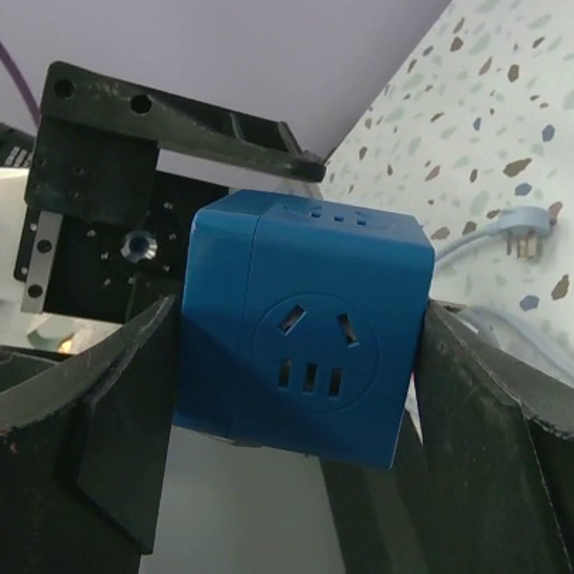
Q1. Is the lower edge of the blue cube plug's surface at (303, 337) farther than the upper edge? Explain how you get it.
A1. Normal (right, down, forward): [-0.10, 0.27, -0.96]
Result: Yes.

